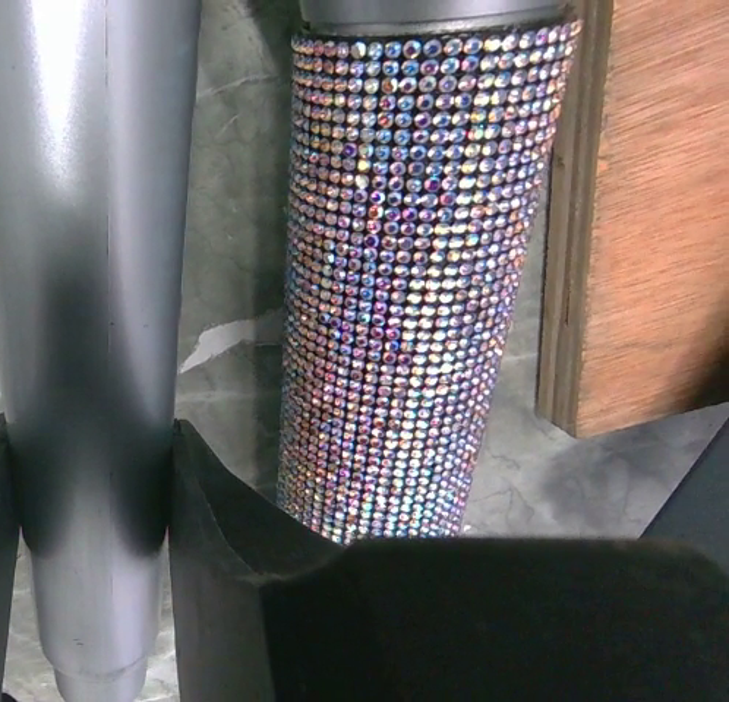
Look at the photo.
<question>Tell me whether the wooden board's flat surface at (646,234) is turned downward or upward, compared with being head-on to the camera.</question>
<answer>Down.</answer>
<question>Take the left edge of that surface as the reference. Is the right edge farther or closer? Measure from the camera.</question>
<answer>Farther.</answer>
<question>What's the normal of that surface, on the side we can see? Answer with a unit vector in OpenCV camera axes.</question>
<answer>x=0.36, y=0.47, z=-0.81</answer>
